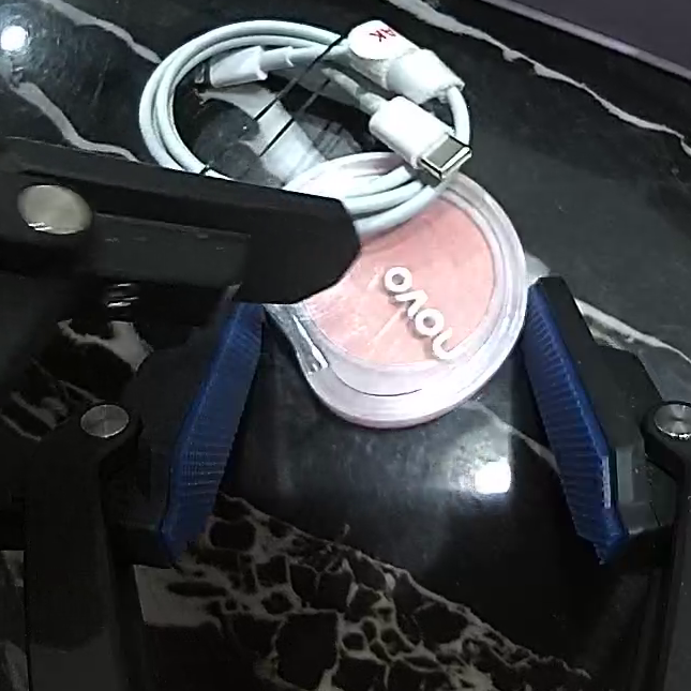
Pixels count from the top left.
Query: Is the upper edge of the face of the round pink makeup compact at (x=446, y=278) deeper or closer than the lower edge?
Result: deeper
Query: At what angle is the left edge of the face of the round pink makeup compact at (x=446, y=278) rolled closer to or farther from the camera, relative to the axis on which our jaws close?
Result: farther by 1°
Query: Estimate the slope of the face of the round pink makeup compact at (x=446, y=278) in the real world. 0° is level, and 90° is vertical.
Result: 2°
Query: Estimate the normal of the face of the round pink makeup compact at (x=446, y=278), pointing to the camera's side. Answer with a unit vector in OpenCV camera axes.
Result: (-0.08, -0.23, -0.97)
